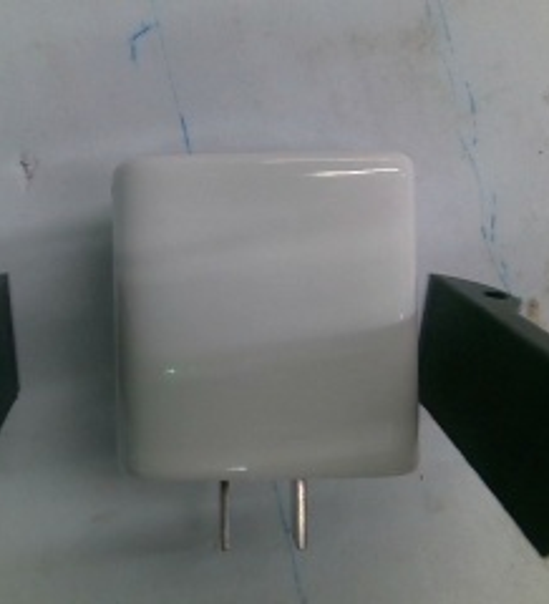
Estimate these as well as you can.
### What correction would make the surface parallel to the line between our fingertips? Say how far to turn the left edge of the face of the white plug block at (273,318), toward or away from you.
Turn it toward me by 1°

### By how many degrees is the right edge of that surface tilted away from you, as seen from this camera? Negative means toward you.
10

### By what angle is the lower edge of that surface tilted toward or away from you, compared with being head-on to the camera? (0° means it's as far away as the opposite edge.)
Away by 2°

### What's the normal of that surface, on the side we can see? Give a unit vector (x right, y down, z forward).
x=0.18, y=0.00, z=-0.98

